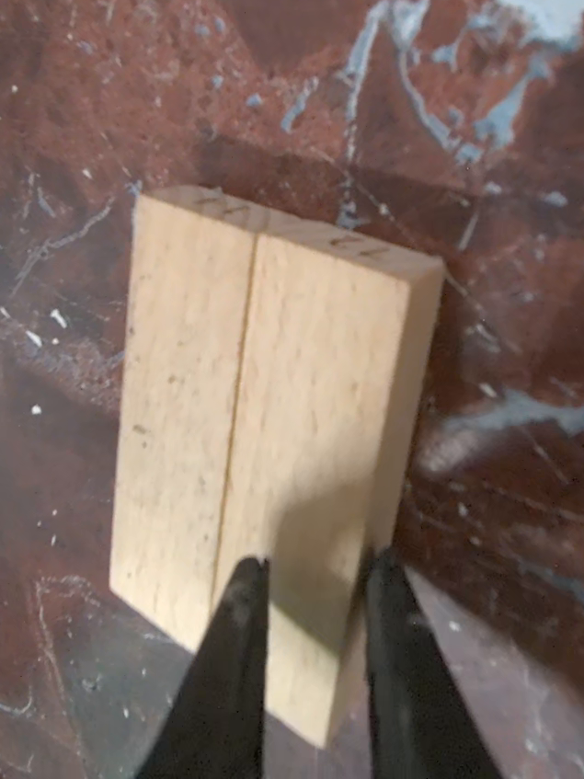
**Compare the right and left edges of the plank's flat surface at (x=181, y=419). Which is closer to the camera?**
Right.

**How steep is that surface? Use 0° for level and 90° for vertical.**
1°.

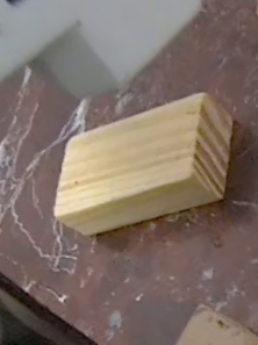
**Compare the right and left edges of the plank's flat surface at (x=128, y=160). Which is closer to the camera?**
Right.

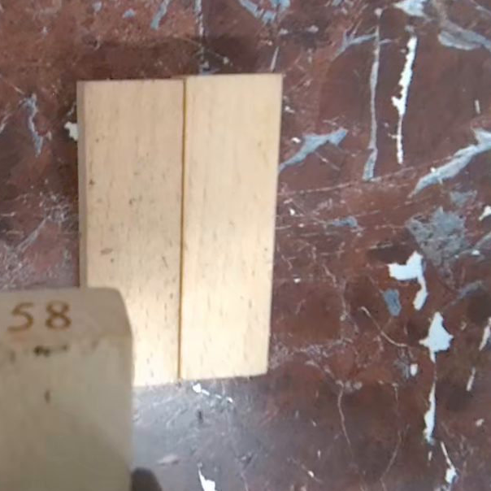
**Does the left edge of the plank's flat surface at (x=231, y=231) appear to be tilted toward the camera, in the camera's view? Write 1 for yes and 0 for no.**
1

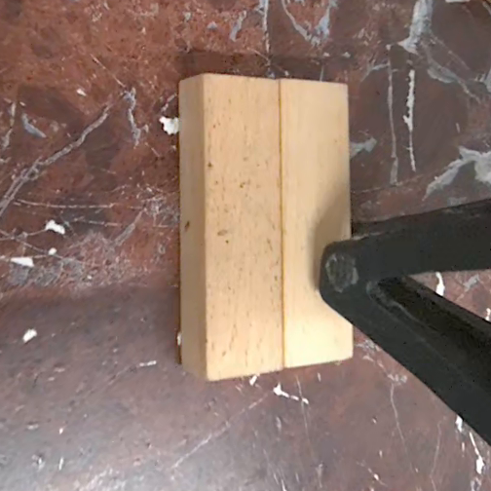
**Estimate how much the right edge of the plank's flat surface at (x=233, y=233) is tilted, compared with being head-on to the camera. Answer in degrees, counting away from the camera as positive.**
32

